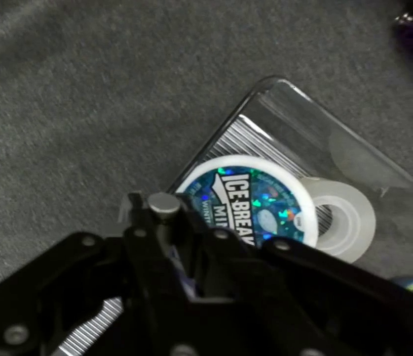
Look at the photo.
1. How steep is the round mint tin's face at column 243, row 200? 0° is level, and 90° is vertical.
14°
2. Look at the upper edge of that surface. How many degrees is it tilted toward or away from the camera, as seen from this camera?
toward the camera by 8°
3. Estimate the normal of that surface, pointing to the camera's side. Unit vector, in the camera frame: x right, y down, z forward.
x=-0.01, y=0.08, z=-1.00
